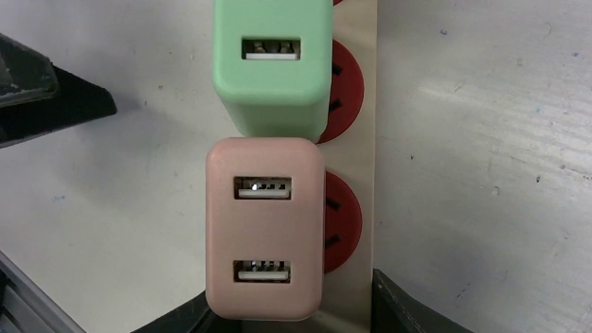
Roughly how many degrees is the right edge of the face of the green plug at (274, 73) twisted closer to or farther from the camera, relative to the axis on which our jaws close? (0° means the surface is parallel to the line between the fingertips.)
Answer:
5° closer to the camera.
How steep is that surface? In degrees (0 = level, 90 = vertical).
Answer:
24°.
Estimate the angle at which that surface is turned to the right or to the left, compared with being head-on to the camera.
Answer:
11° to the left.
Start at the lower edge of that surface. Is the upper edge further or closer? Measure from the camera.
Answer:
Further.
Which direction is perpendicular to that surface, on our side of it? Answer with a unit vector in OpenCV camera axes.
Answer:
x=-0.13, y=-0.15, z=-0.98
